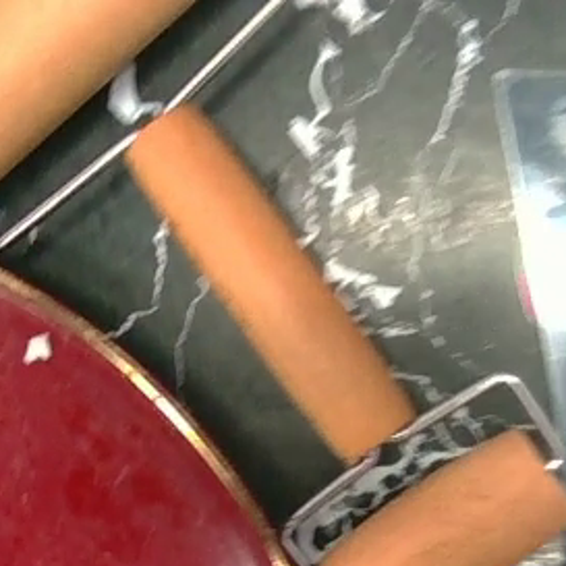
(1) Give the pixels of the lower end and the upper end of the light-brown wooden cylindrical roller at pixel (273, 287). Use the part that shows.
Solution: (383, 441) and (153, 121)
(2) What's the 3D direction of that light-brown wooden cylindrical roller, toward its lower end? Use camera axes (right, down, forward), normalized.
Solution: [0.58, 0.80, -0.16]
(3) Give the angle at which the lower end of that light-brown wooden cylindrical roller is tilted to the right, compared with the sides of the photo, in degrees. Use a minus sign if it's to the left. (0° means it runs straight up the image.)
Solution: 36
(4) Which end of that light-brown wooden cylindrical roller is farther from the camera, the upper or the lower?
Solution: Upper
